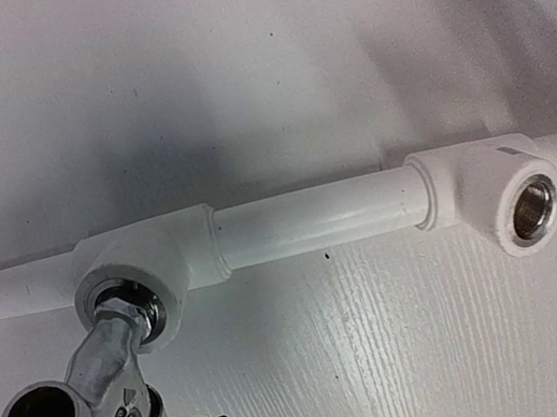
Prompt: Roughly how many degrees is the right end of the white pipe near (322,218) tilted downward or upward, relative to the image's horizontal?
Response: 14° up

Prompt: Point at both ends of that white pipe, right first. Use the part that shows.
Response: (427,192) and (218,244)

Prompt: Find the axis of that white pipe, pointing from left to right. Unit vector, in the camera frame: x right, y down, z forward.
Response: x=0.97, y=-0.24, z=0.02

